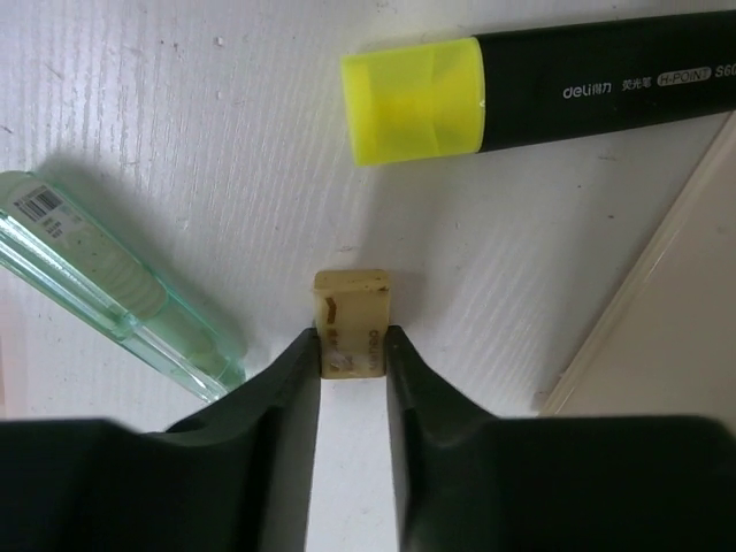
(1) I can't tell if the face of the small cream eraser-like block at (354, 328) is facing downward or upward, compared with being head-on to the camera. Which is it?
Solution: downward
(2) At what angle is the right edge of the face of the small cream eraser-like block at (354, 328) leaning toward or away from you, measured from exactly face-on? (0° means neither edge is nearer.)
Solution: away from me by 5 degrees
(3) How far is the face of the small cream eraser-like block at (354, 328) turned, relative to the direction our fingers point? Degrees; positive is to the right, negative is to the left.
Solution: 6
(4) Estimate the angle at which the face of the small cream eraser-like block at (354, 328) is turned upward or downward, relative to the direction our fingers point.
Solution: upward by 21 degrees
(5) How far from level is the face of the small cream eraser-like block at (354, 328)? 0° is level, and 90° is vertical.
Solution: 2 degrees
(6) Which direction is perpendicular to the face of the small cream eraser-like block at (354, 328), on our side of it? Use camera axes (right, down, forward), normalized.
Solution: (0.09, 0.48, -0.87)
